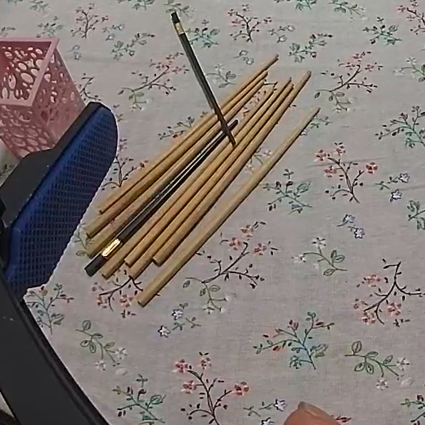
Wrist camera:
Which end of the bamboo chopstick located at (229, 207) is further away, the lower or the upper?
Upper

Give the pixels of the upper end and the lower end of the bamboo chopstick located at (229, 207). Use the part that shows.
(318, 107) and (137, 301)

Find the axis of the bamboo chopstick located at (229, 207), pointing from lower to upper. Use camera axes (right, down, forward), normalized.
x=0.66, y=-0.73, z=0.19

